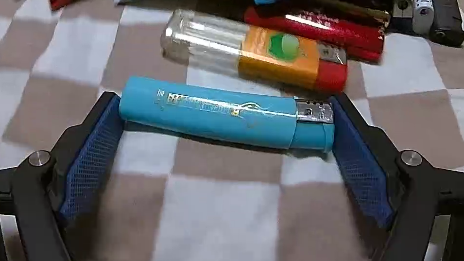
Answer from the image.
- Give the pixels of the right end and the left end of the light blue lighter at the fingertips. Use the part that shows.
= (334, 131) and (121, 92)
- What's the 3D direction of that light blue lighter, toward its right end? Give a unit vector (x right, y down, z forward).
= x=0.98, y=0.18, z=-0.10
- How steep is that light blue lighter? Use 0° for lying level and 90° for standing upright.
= 1 deg
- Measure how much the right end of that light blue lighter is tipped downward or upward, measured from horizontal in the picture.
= 10 deg down
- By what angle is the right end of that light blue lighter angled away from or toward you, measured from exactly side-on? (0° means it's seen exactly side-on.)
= 8 deg toward
